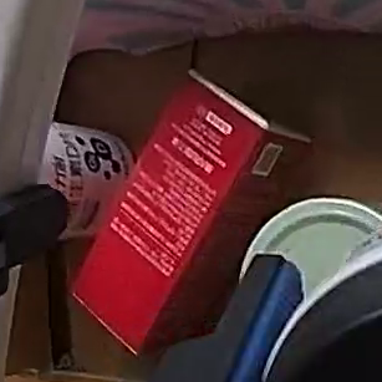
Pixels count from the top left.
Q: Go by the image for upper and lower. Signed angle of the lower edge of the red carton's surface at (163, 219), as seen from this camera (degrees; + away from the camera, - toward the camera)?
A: 0
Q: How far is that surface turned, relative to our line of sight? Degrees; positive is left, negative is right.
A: 32
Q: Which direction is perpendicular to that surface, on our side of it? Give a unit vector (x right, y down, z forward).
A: [-0.50, -0.03, -0.87]
